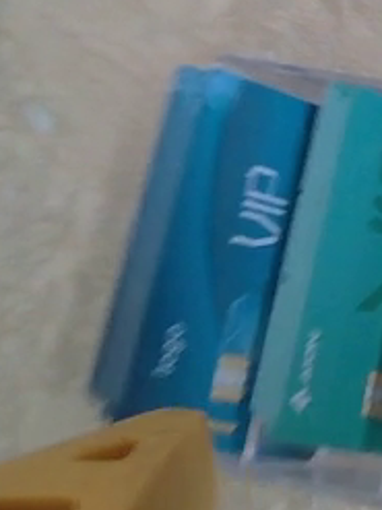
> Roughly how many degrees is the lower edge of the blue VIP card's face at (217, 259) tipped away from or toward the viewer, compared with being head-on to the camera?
0 deg
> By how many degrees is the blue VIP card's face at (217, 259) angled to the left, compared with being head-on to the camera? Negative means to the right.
-16
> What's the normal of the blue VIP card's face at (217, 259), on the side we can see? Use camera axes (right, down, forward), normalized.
(0.24, -0.01, -0.97)
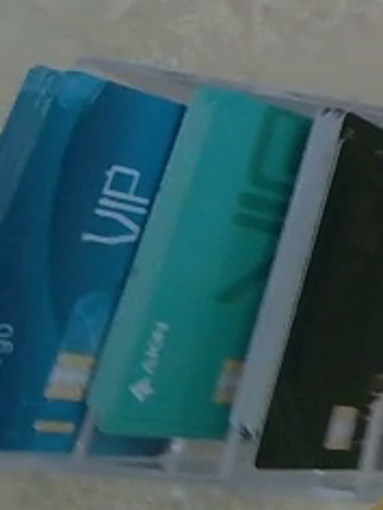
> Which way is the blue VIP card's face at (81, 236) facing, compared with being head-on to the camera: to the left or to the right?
right
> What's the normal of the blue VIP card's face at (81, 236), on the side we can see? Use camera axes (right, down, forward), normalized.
(0.26, -0.05, -0.96)
